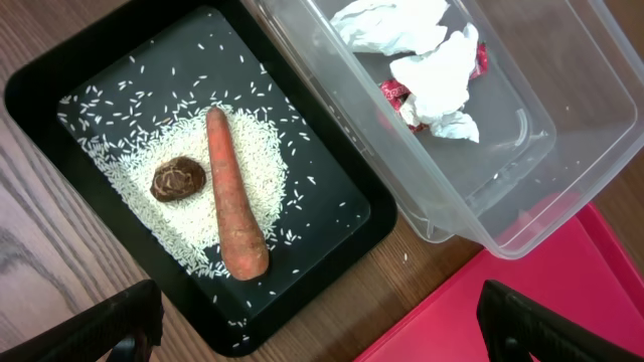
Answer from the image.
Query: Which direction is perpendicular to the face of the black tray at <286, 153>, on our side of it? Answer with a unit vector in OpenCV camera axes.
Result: x=0.17, y=-0.04, z=-0.98
